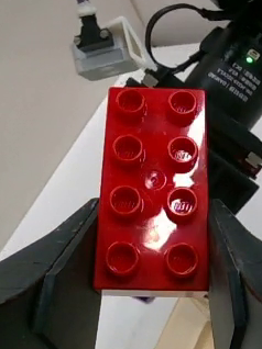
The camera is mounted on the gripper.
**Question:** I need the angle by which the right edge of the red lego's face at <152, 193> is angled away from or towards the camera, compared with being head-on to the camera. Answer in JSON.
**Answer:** {"direction": "towards", "degrees": 1}

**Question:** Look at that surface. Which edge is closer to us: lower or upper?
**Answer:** Lower

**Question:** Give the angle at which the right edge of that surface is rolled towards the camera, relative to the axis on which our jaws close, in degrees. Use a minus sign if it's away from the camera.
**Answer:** -1

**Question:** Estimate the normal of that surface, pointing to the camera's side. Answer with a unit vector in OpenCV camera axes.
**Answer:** (-0.07, -0.39, -0.92)

